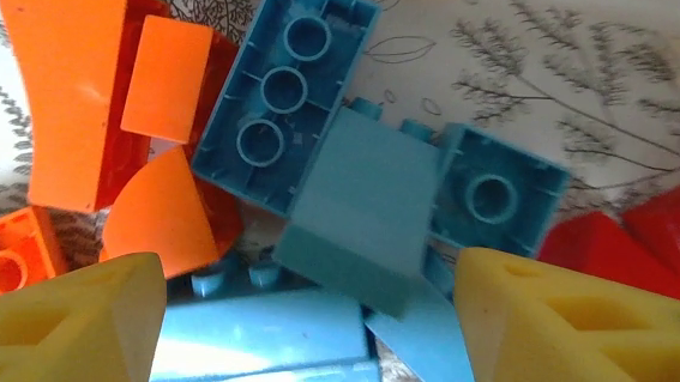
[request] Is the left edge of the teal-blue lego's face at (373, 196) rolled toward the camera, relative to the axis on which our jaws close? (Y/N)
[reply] Y
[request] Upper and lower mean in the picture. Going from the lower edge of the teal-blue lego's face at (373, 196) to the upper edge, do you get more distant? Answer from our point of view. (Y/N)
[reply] Y
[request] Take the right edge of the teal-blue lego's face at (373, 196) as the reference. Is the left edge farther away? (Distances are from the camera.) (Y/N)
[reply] N
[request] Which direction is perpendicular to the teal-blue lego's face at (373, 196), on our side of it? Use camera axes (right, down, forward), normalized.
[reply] [0.32, -0.55, -0.77]
